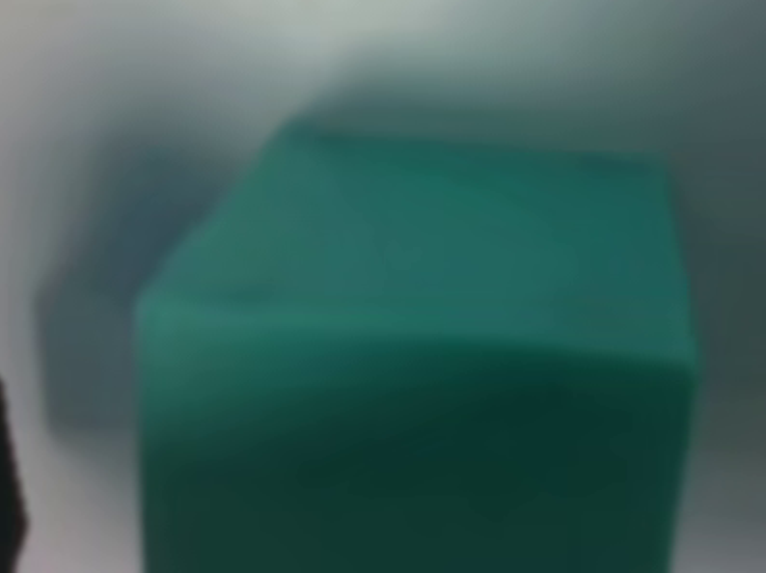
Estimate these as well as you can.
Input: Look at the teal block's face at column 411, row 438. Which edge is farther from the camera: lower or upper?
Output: Lower
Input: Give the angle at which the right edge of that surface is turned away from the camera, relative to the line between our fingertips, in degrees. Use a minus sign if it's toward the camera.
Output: -7
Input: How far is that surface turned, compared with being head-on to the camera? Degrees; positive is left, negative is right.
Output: 8
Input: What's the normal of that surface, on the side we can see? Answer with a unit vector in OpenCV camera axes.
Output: (-0.14, 0.37, -0.92)
